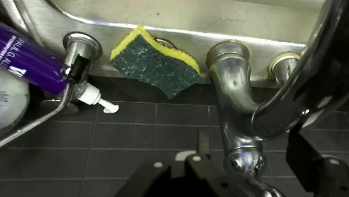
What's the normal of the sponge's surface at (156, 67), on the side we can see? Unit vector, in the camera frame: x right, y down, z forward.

x=-0.03, y=0.80, z=-0.60

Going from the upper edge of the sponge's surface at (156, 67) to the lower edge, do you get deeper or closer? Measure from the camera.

deeper

